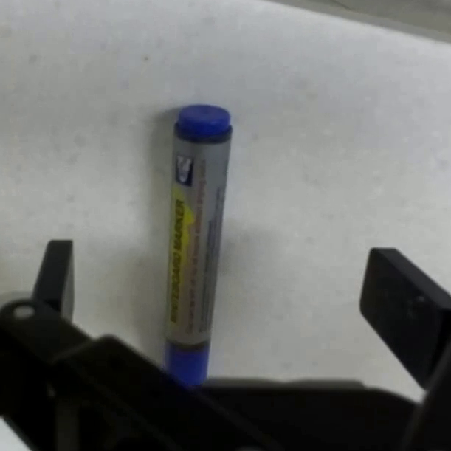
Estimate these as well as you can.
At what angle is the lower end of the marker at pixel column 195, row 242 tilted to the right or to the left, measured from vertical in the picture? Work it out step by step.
Ends: lower column 184, row 384; upper column 205, row 105
Result: Left by 4°
